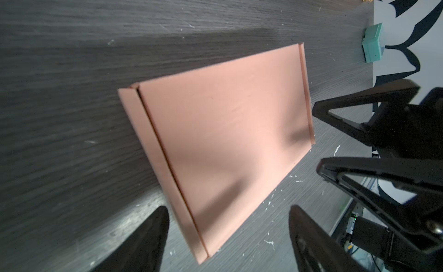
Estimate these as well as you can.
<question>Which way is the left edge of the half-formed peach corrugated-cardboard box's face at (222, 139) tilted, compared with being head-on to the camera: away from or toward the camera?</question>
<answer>toward</answer>
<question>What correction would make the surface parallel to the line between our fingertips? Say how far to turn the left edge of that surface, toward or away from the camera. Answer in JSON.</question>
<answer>{"turn": "away", "degrees": 36}</answer>
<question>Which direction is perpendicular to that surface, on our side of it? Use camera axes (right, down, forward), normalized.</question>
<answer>[0.56, 0.09, -0.82]</answer>
